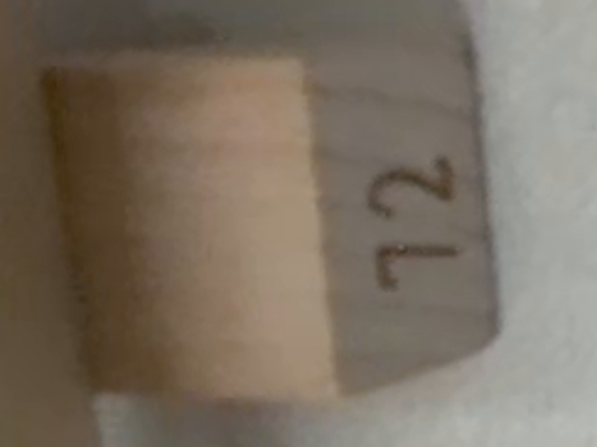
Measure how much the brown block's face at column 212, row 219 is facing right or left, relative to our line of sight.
Left by 52°

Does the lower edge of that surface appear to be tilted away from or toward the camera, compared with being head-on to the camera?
Away

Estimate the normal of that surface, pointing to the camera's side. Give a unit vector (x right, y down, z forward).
x=-0.75, y=0.19, z=-0.63

